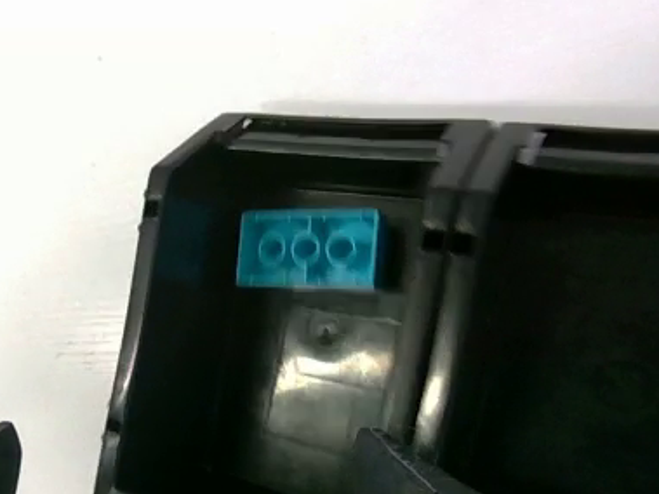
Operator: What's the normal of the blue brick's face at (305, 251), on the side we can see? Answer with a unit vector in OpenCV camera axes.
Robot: x=-0.28, y=-0.17, z=-0.94
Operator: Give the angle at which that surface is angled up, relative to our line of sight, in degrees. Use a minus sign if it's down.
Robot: 10
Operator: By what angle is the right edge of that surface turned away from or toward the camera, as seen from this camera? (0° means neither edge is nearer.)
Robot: 19° toward the camera.
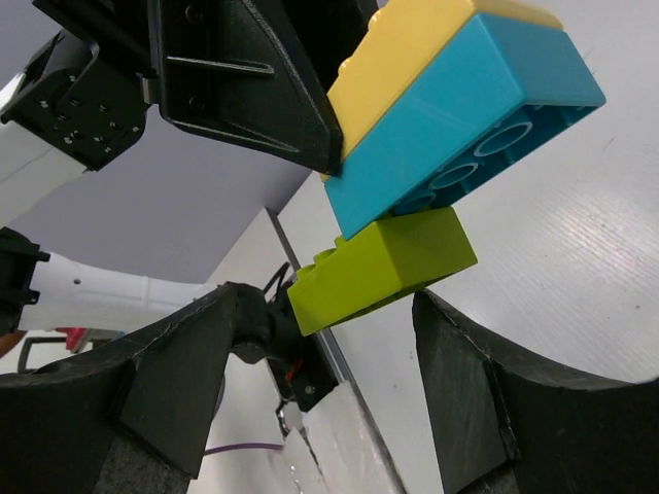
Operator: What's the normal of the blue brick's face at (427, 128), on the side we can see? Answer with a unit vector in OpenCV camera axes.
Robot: x=-0.83, y=0.19, z=-0.52
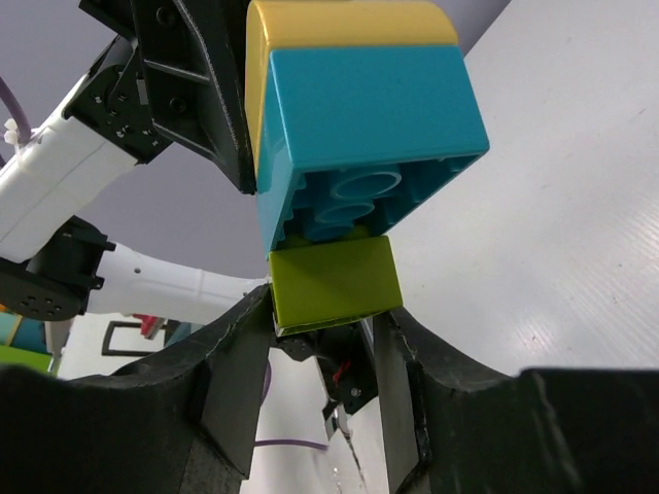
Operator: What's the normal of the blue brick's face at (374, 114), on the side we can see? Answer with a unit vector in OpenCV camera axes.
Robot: x=0.13, y=-0.21, z=-0.97
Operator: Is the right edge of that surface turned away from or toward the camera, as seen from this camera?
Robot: Away from the camera.
